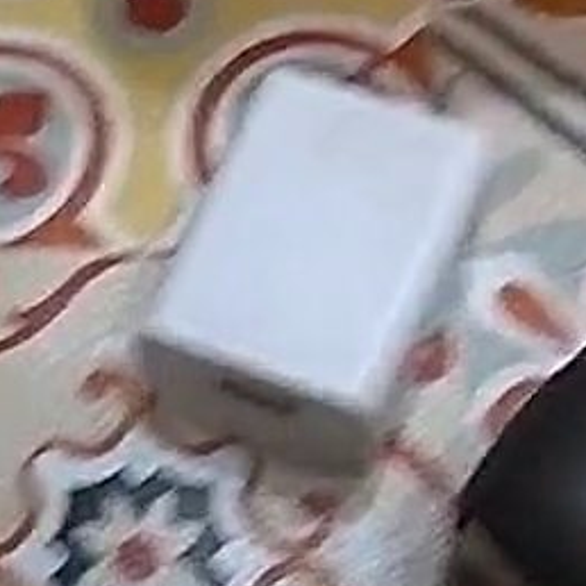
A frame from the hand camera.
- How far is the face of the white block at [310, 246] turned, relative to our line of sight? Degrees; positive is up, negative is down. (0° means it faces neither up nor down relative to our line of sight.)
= 29
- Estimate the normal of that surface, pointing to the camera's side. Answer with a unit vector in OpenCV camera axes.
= [0.00, -0.46, -0.89]
